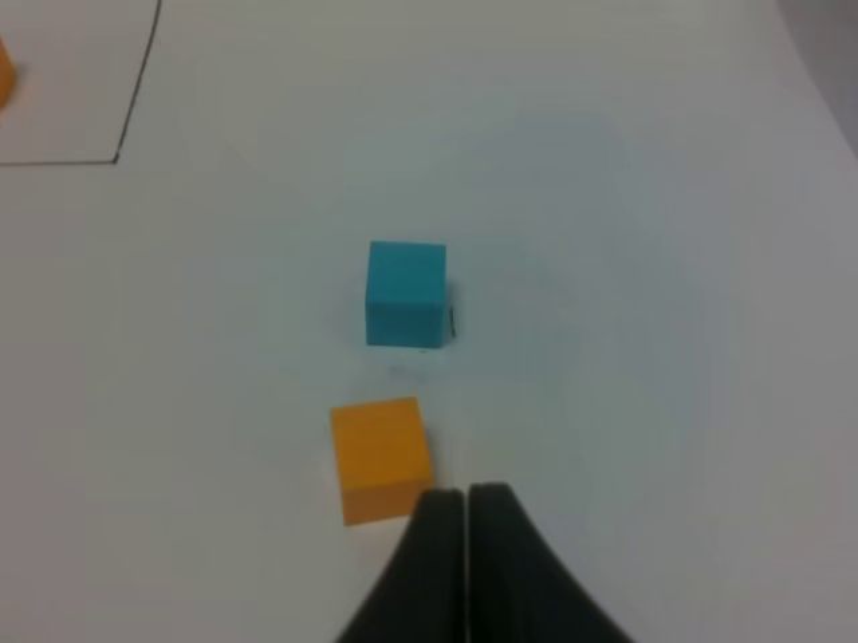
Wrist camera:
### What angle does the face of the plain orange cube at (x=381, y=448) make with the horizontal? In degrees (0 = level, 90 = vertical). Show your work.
Normal (right, down, forward): x=0.10, y=-0.58, z=-0.81
Up: x=0.06, y=-0.59, z=-0.81
Result: 3 degrees

